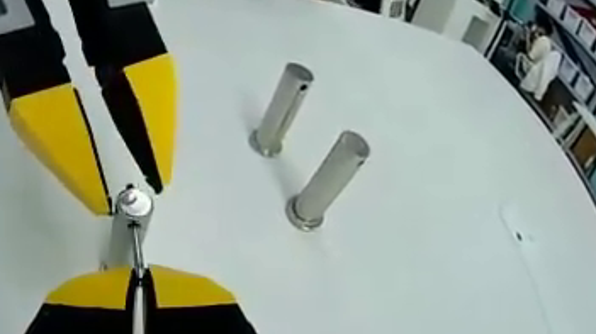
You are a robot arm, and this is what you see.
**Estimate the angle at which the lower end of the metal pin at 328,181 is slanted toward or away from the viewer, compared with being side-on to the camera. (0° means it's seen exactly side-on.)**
38 degrees away

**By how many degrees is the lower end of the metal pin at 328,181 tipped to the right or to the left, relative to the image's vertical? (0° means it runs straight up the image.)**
37 degrees left

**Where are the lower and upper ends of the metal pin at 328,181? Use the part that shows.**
294,224 and 360,136

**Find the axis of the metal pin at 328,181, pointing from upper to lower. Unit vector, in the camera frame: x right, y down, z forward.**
(-0.43, 0.65, 0.62)

